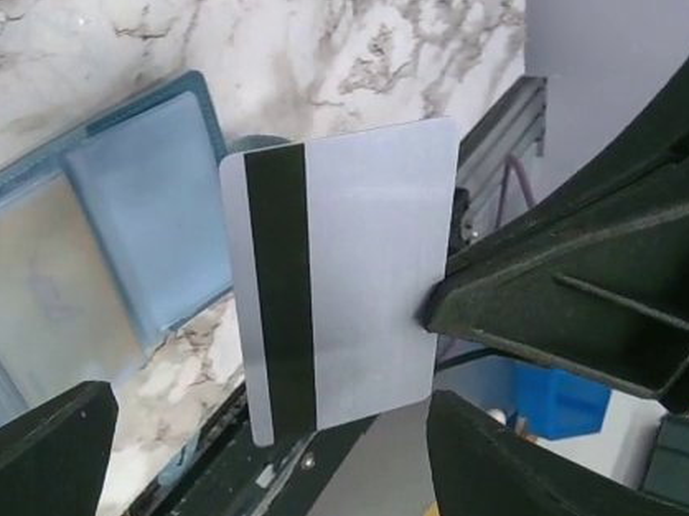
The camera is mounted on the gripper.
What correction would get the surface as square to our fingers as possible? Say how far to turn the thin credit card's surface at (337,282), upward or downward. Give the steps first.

Normal (right, down, forward): x=0.37, y=0.48, z=-0.80
Fingers: x=-0.06, y=-0.70, z=0.71
Result: turn it 14° down

